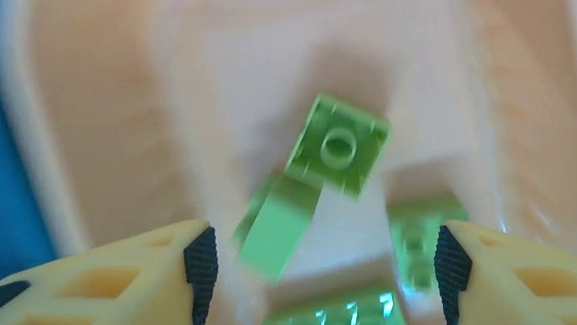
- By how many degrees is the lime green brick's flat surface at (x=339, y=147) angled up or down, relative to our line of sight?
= 18 deg down
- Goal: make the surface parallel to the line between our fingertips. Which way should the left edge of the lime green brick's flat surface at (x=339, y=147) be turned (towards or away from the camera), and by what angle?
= Turn it 5 deg towards the camera
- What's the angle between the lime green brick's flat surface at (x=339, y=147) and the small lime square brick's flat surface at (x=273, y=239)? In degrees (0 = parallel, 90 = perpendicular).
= 3 deg
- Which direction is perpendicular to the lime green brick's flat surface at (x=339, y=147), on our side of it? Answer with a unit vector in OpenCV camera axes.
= (-0.18, 0.34, -0.92)
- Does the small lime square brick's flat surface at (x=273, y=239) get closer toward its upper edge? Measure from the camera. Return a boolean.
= True
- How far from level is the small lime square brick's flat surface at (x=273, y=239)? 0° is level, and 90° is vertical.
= 3 deg
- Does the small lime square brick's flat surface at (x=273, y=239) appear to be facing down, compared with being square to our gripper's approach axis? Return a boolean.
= False
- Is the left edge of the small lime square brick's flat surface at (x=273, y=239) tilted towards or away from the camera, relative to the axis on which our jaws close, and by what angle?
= 7 deg away
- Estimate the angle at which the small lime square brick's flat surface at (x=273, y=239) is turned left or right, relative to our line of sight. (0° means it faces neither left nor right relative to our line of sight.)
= 15 deg left
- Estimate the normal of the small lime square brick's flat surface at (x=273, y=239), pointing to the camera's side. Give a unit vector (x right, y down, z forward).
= (-0.20, 0.30, -0.93)
